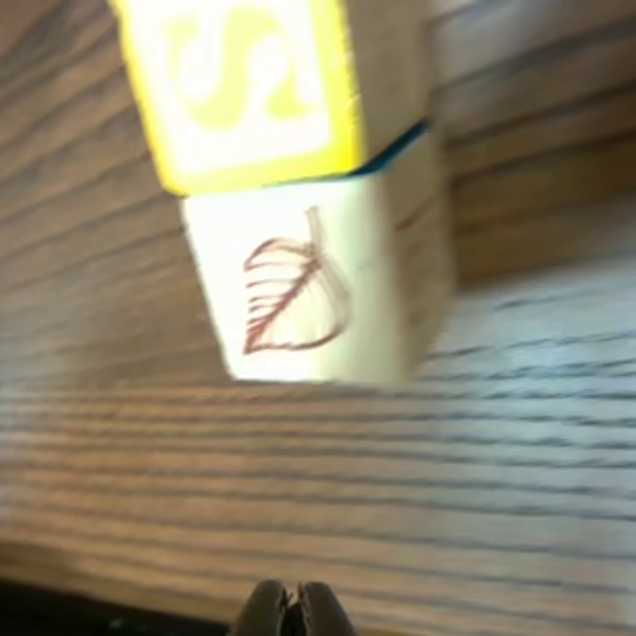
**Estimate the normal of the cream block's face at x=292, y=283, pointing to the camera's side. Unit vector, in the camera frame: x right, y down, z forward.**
[-0.36, 0.41, -0.84]

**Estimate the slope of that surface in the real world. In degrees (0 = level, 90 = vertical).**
3°

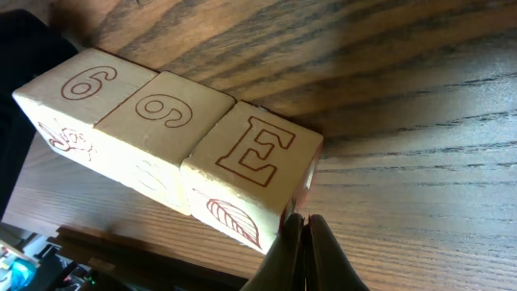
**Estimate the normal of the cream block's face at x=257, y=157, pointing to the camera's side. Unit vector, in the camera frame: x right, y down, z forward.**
[0.06, -0.63, -0.78]

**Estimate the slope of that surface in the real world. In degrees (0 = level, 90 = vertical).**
89°

